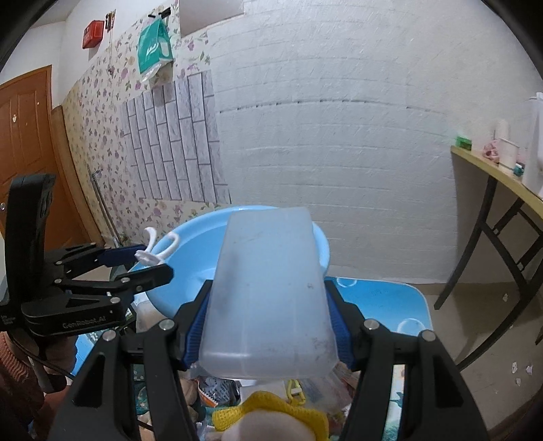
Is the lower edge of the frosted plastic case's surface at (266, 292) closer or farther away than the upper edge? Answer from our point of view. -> Closer.
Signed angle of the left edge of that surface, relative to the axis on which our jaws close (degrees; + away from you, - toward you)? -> 5
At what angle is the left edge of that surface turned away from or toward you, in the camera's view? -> Away by 7°.
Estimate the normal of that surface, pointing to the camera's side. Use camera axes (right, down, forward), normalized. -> x=-0.08, y=-0.79, z=-0.60
